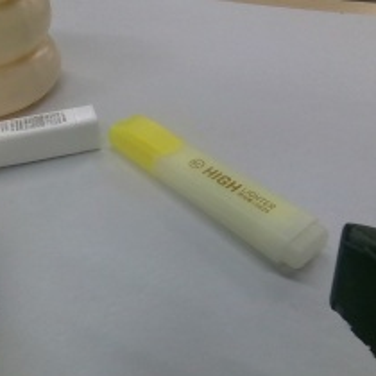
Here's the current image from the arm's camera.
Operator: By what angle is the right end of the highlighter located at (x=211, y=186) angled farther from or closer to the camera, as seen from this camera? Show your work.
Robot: Ends: right (x=315, y=257); left (x=115, y=121)
Axis, left to right (right, down, forward): (0.68, 0.50, -0.54)
Result: 33° closer
